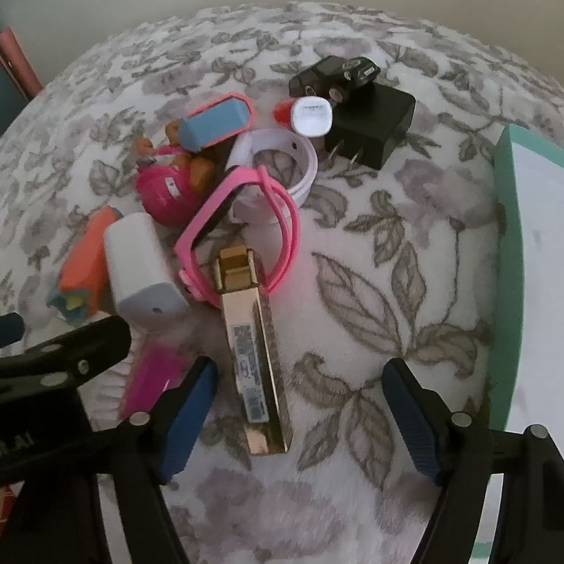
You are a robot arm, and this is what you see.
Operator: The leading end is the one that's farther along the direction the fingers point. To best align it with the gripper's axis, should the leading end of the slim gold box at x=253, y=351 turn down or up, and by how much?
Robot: turn it down by 66 degrees
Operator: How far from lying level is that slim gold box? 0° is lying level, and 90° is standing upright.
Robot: 12 degrees
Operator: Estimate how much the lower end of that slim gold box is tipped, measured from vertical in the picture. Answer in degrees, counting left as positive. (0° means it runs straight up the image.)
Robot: -13
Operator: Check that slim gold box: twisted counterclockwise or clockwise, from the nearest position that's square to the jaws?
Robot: counterclockwise
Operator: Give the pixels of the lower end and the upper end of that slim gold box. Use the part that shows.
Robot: x=279, y=453 and x=232, y=246
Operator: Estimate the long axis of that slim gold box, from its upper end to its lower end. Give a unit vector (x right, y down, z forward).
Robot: x=0.21, y=0.96, z=-0.17
